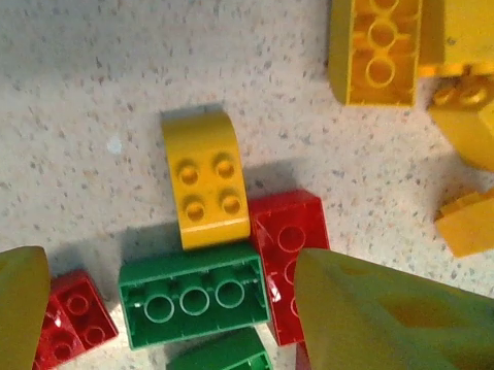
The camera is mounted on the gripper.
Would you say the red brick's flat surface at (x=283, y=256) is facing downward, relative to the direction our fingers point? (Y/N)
N
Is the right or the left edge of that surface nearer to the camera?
left
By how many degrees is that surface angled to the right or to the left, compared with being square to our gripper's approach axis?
left by 1 deg
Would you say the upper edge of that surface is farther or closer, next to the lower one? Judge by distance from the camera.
closer
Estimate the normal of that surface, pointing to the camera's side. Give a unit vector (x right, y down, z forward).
x=0.16, y=0.20, z=-0.97
